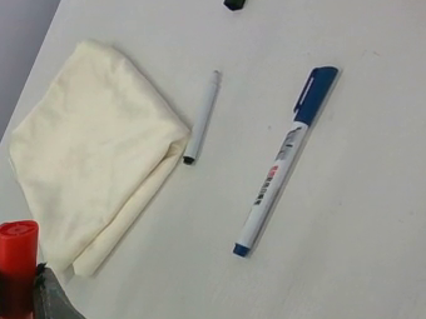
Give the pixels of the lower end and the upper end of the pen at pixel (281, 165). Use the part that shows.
(239, 256) and (328, 66)
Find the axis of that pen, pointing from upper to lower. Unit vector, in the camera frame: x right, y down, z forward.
(-0.38, 0.91, -0.15)
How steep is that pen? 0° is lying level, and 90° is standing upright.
0 degrees
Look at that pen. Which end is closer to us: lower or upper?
lower
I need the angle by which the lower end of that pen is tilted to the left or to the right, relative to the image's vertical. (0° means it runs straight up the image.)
25 degrees left
